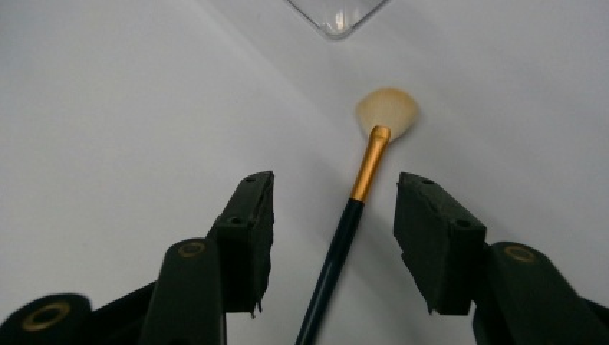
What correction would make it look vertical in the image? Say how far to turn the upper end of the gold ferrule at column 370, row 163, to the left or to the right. Turn it 20° left
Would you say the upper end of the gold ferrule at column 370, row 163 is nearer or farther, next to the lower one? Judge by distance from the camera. Farther
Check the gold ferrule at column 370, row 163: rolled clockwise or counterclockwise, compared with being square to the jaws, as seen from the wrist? CW
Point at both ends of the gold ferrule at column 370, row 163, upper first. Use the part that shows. column 383, row 127 and column 357, row 199
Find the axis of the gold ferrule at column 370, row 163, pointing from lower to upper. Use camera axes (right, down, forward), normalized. (0.36, -0.92, 0.12)
